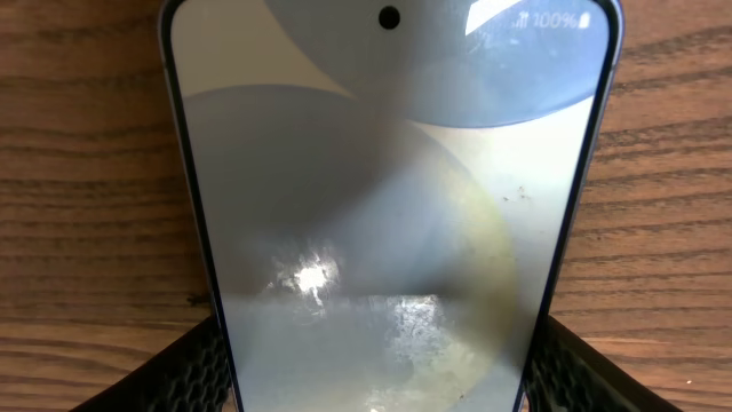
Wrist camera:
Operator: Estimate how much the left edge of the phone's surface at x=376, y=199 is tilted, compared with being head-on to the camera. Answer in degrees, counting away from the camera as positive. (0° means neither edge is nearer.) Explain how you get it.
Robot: Normal (right, down, forward): [-0.04, 0.44, -0.90]
Result: 1
